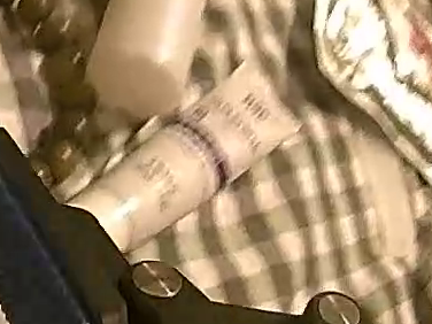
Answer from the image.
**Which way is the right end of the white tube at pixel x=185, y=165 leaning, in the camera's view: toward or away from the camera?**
away

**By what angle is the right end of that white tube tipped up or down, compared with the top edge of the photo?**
37° up

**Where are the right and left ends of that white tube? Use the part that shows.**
x=278, y=90 and x=86, y=233

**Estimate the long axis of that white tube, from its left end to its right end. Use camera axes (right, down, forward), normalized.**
(0.50, -0.37, 0.78)

